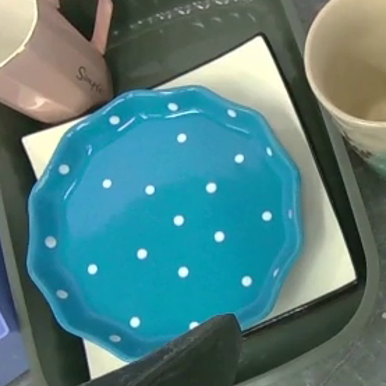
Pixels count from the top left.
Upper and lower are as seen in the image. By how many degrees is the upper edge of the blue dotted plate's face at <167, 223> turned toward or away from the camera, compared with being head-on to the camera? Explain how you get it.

Normal (right, down, forward): (-0.36, -0.24, -0.90)
Result: away by 12 deg

